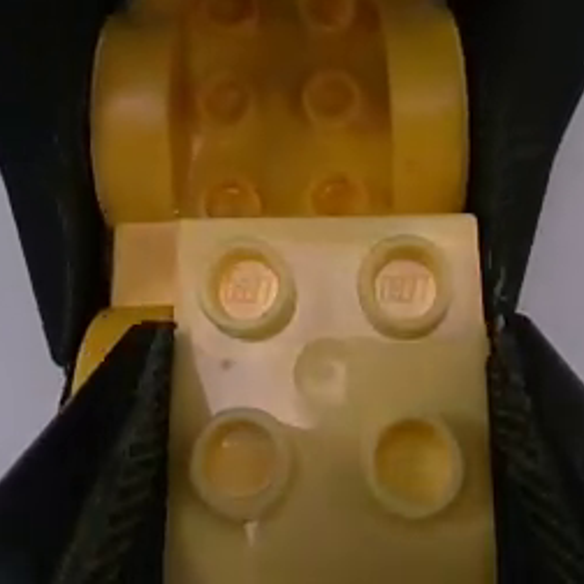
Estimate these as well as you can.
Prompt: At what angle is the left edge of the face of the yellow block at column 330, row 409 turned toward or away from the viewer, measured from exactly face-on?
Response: Toward by 2 deg

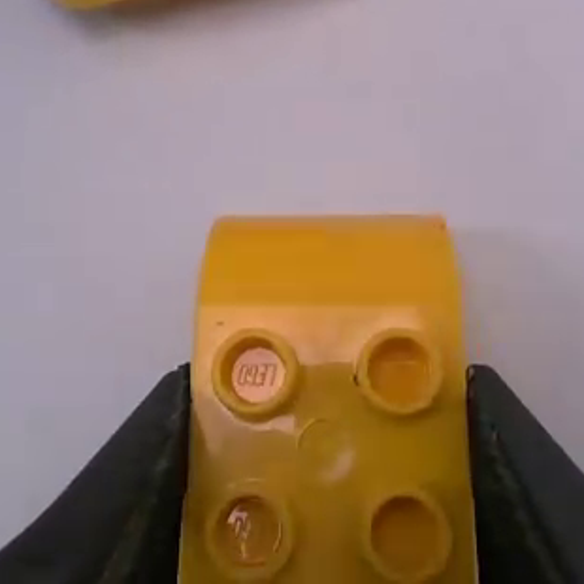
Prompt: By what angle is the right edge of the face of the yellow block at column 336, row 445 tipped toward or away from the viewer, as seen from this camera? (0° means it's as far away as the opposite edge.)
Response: Toward by 1 deg

